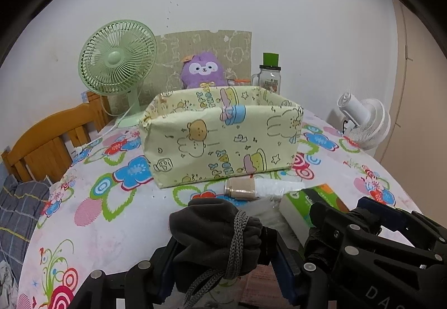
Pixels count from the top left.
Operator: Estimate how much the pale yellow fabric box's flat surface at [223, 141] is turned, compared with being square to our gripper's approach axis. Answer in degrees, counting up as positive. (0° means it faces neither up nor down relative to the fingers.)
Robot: -29
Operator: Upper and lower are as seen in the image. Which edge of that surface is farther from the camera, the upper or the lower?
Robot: Lower
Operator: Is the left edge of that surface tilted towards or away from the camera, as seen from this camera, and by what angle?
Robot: 15° towards
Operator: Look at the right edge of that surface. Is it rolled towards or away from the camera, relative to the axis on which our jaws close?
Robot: Away
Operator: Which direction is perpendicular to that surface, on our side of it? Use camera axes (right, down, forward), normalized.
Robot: (0.23, 0.54, -0.81)
